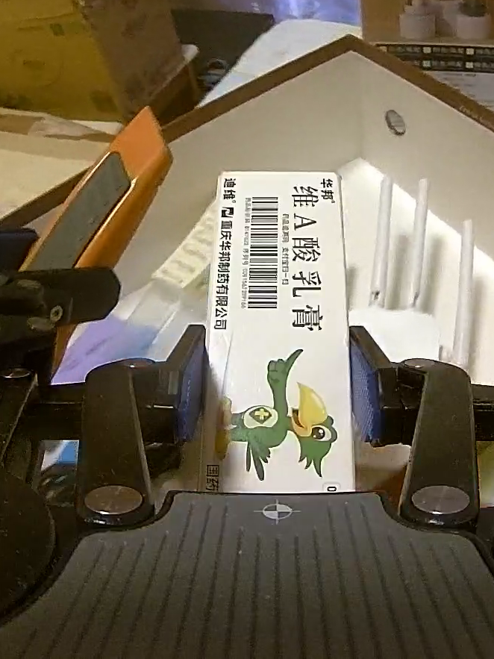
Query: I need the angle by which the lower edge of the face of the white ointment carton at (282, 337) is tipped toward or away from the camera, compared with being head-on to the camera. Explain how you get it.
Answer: Normal (right, down, forward): [-0.07, -0.37, -0.92]
Result: 21 degrees toward the camera.
